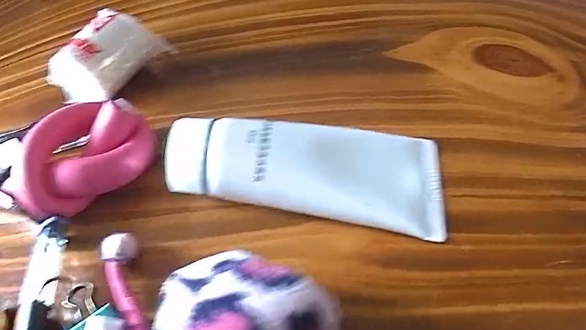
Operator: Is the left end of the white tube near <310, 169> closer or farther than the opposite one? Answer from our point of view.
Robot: closer
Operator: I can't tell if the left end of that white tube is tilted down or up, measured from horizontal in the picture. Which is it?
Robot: up
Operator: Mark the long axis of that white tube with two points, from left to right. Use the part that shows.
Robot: <164, 153> and <454, 196>
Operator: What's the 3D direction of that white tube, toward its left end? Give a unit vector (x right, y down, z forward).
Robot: [-0.98, -0.13, -0.11]
